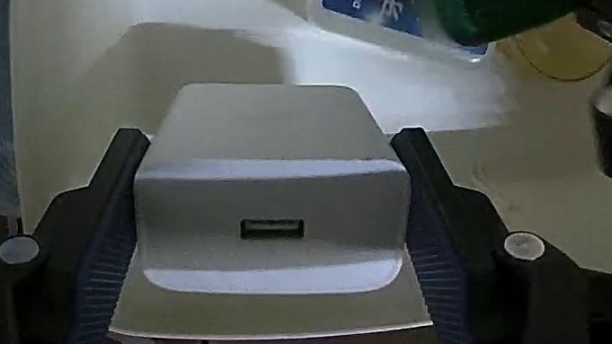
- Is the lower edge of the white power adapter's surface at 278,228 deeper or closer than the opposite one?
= Deeper
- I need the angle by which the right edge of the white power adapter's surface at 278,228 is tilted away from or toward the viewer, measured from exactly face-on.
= Away from the viewer by 3 deg
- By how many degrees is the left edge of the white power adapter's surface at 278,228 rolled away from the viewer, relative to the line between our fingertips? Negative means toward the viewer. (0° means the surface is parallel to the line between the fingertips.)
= -1
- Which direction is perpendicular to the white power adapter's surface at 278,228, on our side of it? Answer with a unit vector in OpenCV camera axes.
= [0.10, 0.43, -0.90]
